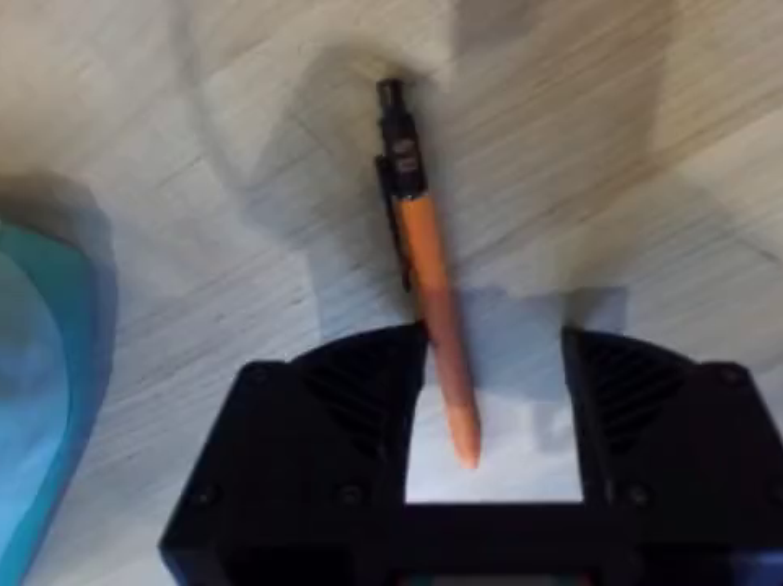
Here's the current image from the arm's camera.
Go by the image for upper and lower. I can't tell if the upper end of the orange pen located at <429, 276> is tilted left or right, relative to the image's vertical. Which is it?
left

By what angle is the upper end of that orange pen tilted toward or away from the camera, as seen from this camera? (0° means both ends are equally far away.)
toward by 29°

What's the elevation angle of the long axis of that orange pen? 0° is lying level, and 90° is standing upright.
0°

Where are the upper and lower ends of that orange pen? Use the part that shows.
<381, 81> and <476, 467>

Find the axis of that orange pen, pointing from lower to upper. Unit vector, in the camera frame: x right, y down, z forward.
[-0.24, -0.86, -0.45]

